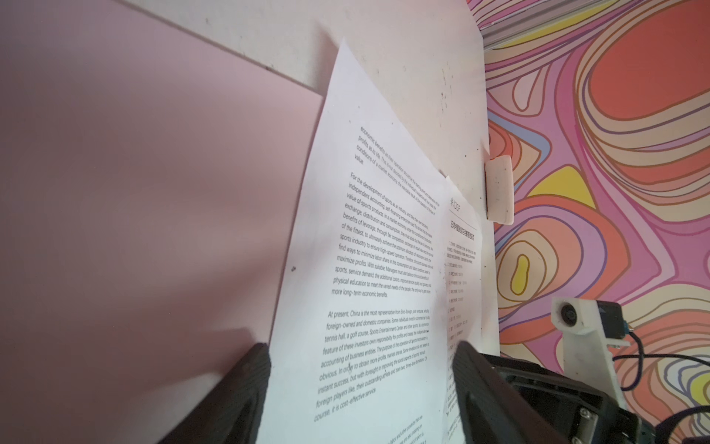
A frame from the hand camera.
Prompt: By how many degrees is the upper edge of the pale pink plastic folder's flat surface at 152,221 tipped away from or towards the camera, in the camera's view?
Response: 1 degree away from the camera.

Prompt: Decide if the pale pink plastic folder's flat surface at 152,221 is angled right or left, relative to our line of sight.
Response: Right.

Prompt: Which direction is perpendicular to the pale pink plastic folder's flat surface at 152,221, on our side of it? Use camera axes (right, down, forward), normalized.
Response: [0.79, -0.01, -0.61]

